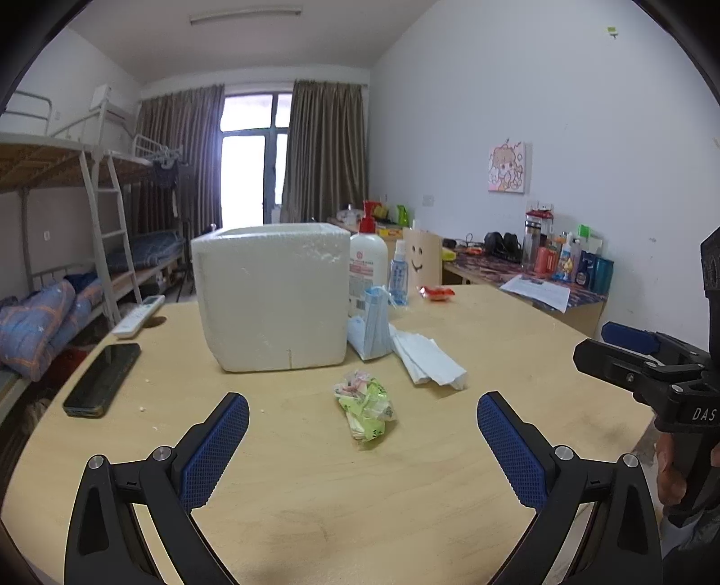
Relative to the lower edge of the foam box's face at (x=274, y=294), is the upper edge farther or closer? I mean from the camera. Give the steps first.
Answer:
Normal (right, down, forward): (0.27, 0.31, -0.91)
Result: closer
